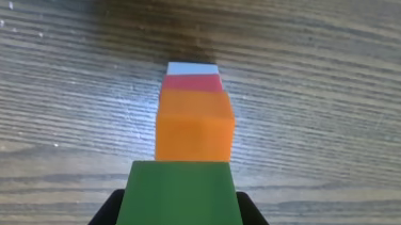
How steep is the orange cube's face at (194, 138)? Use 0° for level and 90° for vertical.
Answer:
8°
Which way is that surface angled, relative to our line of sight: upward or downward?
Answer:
Downward
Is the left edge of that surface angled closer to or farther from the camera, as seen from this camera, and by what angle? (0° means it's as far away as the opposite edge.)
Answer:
Farther from the camera by 2°
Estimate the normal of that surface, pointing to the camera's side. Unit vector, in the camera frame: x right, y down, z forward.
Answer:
(-0.02, 0.25, -0.97)
